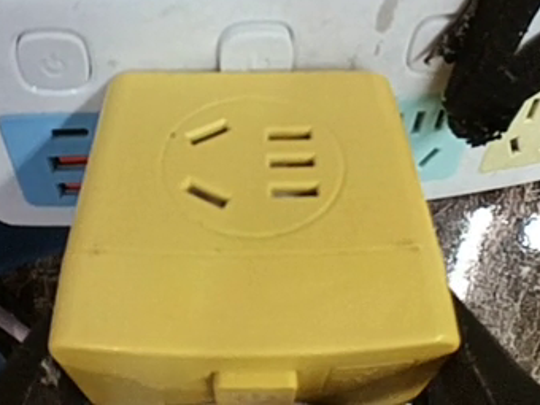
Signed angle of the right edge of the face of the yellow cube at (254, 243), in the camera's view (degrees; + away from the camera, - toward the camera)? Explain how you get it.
Normal (right, down, forward): [0.04, -0.56, -0.83]
Result: 1
